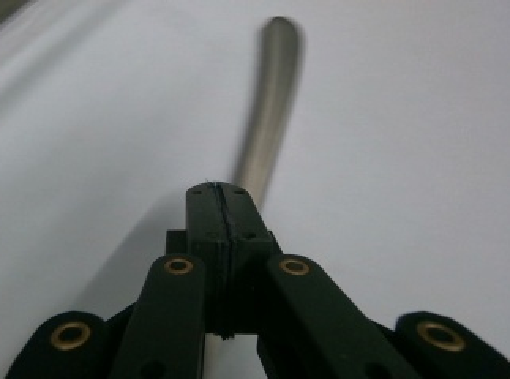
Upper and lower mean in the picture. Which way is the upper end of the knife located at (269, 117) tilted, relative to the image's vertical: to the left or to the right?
To the right.
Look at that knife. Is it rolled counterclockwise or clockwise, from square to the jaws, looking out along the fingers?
Clockwise.
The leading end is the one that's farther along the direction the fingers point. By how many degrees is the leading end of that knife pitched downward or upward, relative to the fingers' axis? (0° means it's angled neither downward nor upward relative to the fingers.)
Upward by 50 degrees.
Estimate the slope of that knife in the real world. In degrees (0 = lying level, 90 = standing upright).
0 degrees.
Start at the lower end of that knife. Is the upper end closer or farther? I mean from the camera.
Farther.
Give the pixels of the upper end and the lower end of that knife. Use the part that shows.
(294, 19) and (246, 204)
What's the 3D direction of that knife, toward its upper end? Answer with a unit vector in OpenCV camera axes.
(0.22, -0.88, 0.42)
